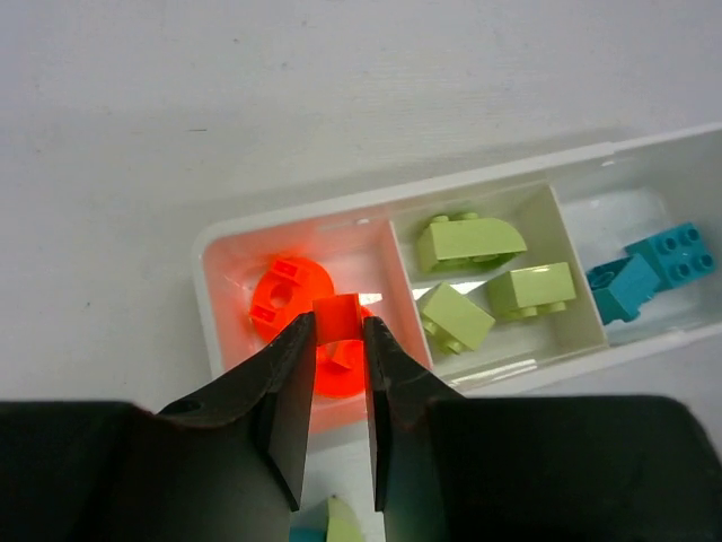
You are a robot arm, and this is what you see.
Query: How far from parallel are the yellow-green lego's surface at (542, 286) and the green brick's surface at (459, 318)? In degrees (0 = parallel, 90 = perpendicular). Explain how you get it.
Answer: Normal (right, down, forward): (0.09, -0.20, -0.98)
Other normal: (0.11, -0.22, -0.97)
Result: 2 degrees
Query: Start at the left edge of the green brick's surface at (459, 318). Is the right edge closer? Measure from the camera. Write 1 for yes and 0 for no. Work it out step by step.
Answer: Normal (right, down, forward): (0.11, -0.22, -0.97)
Result: 0
